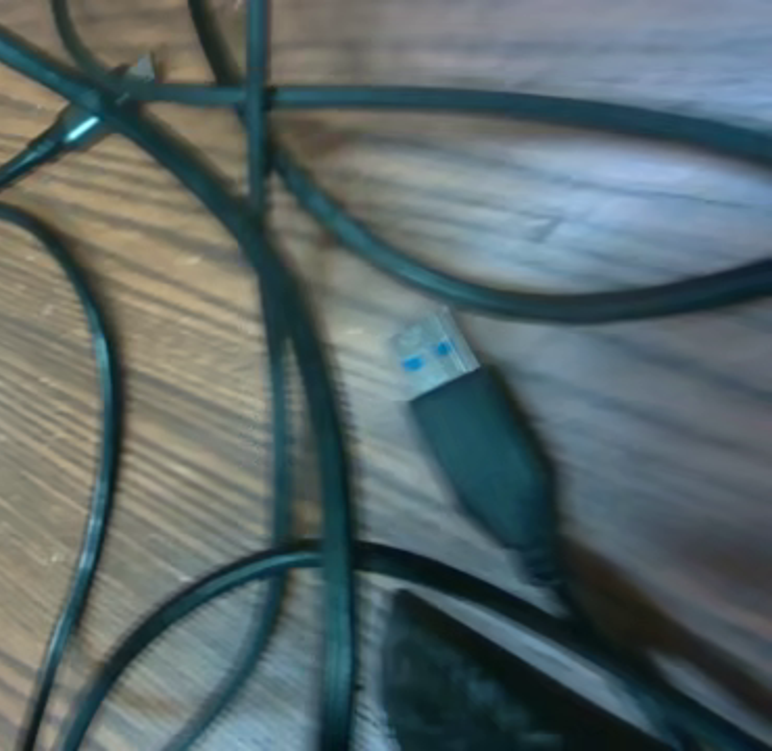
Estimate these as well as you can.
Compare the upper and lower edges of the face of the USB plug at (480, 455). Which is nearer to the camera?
the upper edge
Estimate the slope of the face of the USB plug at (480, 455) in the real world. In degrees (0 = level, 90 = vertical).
3°
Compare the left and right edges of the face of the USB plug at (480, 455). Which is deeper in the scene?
the left edge
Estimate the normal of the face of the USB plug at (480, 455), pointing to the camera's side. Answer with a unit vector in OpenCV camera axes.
(-0.32, 0.10, -0.94)
